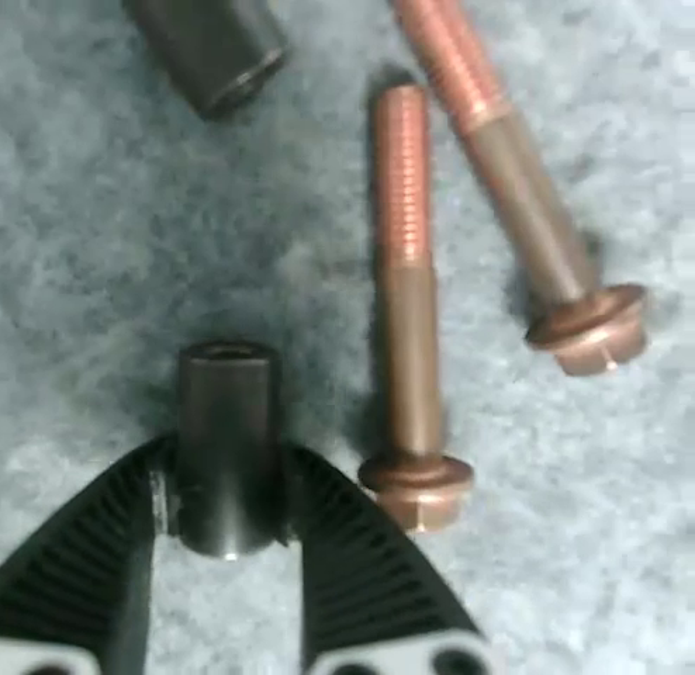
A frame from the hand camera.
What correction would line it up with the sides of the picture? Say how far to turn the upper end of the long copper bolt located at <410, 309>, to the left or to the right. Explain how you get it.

Ends: upper <398, 83>; lower <423, 530>
Result: Turn it 3 degrees right.

